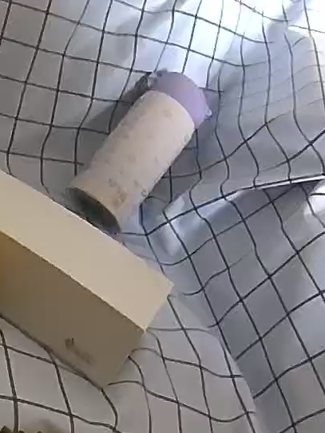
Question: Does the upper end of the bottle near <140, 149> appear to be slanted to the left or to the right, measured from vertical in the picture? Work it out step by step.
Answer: Ends: upper <189, 77>; lower <90, 222>
Result: To the right

